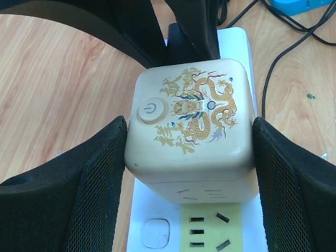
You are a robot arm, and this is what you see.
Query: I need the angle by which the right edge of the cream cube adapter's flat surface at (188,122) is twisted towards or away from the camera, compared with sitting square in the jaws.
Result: Towards by 13 degrees.
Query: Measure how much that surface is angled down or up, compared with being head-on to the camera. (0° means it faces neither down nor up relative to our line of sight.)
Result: Up by 28 degrees.
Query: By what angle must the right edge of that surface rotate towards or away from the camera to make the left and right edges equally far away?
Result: Turn it away from the camera by 16 degrees.
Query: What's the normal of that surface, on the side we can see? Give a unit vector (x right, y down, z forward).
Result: (-0.30, -0.45, -0.84)
